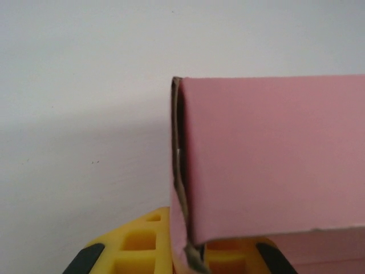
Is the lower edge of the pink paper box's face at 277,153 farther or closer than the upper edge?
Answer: closer
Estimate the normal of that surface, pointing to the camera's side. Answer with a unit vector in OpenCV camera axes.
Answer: x=0.02, y=-0.41, z=-0.91
